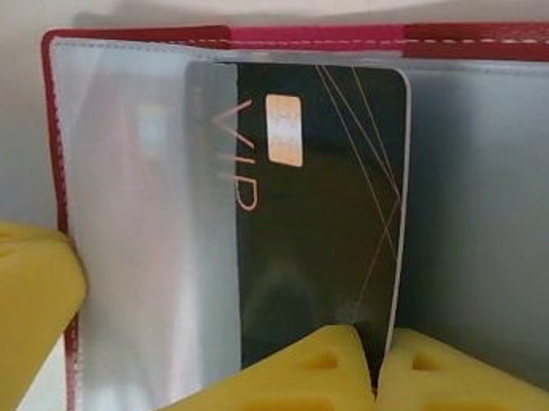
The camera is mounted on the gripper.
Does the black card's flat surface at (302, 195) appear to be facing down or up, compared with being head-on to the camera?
down
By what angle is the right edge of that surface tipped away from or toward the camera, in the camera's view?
toward by 46 deg
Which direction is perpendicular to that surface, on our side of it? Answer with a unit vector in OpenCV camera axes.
[-0.73, 0.19, -0.66]
